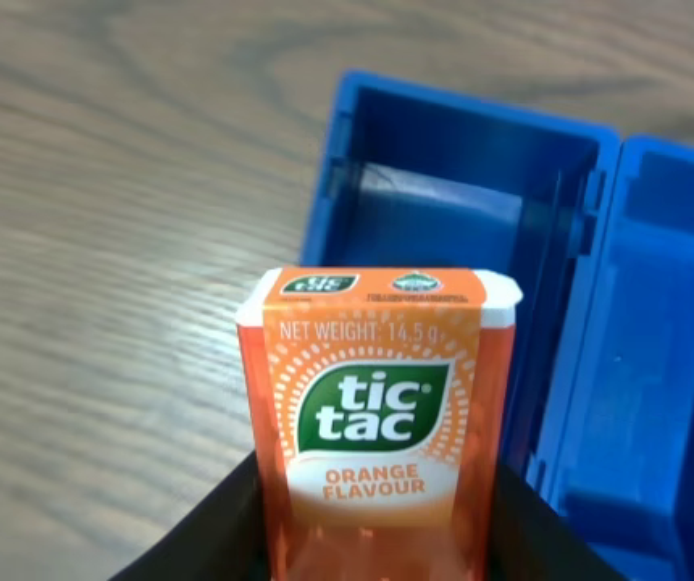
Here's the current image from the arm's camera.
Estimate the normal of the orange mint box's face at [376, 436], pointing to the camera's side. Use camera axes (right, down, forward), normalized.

x=-0.07, y=0.24, z=-0.97

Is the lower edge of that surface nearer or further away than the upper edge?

Further away

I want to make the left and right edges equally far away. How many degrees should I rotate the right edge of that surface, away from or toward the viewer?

Turn it 1° away from the viewer

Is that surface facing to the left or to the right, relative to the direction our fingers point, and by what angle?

2° right

